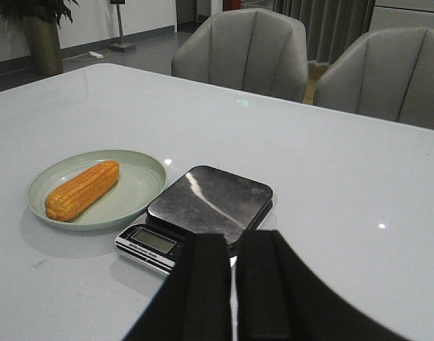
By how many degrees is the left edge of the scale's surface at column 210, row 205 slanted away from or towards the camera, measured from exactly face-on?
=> 0°
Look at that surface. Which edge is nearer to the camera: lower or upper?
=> lower
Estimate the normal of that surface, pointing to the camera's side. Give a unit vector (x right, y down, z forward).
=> (0.01, -0.84, -0.54)
